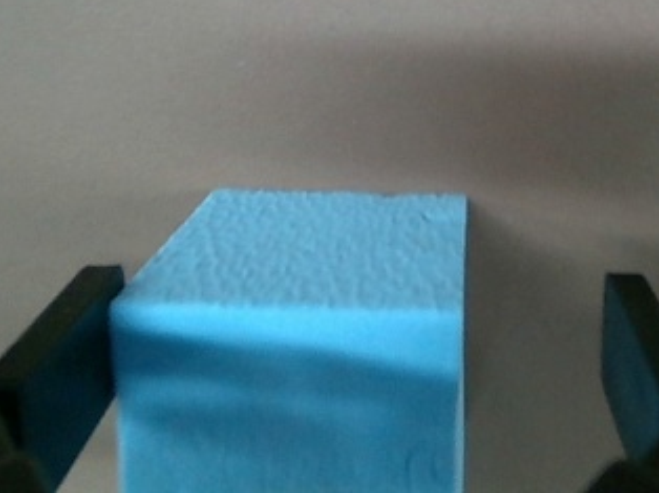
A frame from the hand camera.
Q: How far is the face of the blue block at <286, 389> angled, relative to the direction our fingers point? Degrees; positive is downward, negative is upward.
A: -3
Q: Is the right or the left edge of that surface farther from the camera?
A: Left.
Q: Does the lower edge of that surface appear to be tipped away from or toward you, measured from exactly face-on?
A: Away.
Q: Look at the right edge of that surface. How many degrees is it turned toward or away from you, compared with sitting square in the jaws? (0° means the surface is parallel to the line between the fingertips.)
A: Toward by 3°.
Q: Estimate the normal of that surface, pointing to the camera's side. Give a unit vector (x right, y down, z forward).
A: [-0.16, 0.36, -0.92]
